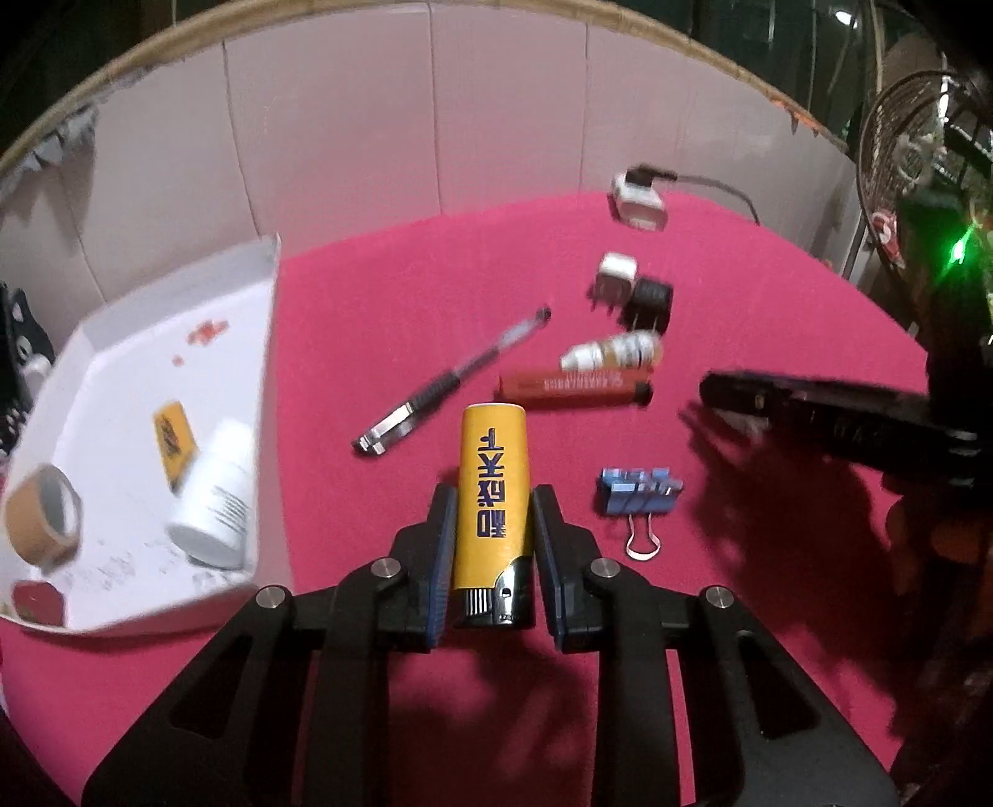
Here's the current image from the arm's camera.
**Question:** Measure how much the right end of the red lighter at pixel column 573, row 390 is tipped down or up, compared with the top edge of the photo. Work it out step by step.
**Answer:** Ends: right column 653, row 387; left column 493, row 393
Result: up by 2 deg

